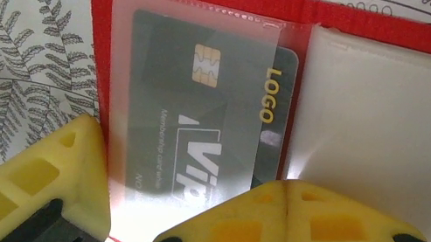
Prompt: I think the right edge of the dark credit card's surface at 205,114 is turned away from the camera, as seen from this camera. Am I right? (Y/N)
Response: N

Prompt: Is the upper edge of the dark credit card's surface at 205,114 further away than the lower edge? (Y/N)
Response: N

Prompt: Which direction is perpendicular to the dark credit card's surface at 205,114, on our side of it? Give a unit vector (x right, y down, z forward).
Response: [-0.54, 0.35, -0.76]

